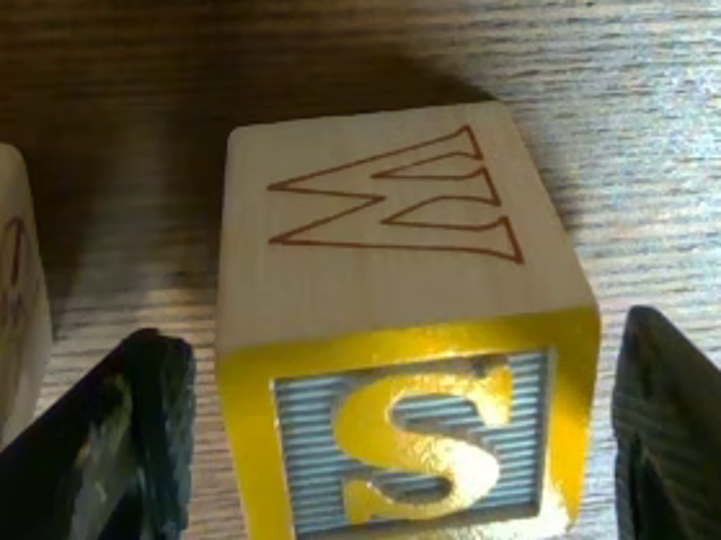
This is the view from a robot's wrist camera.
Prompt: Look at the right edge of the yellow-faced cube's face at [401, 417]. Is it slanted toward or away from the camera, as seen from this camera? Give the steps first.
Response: Normal (right, down, forward): x=0.09, y=0.66, z=-0.75
Result: away from the camera

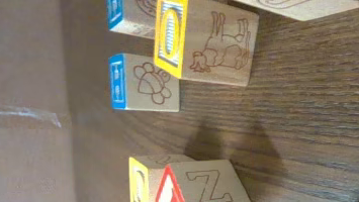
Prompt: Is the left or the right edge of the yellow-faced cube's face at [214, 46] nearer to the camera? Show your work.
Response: Normal (right, down, forward): x=0.35, y=0.24, z=-0.91
Result: the left edge

